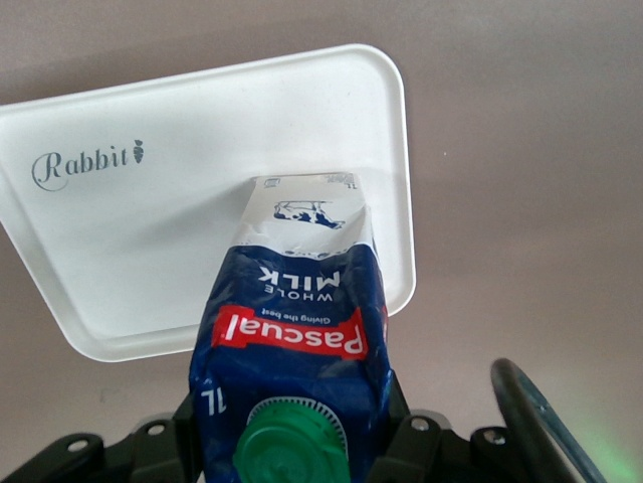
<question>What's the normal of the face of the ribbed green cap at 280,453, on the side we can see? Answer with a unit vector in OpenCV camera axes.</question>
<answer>[-0.13, 0.16, -0.98]</answer>
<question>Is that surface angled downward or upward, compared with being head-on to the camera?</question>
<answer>down</answer>
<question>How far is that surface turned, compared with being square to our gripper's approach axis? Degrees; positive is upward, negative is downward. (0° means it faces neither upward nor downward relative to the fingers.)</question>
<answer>-3</answer>
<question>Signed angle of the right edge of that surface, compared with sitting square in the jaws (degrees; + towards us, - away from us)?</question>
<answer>8</answer>
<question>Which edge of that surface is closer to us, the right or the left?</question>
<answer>right</answer>
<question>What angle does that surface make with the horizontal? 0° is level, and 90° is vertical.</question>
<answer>19°</answer>
